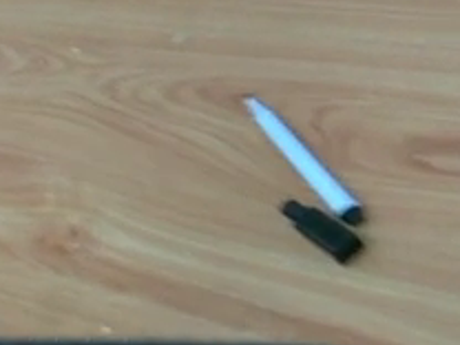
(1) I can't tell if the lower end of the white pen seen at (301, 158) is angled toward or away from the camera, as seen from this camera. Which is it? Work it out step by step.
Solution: Ends: lower (359, 223); upper (247, 97)
Axis, upper to lower (right, down, forward): (0.45, 0.66, -0.60)
Result: toward
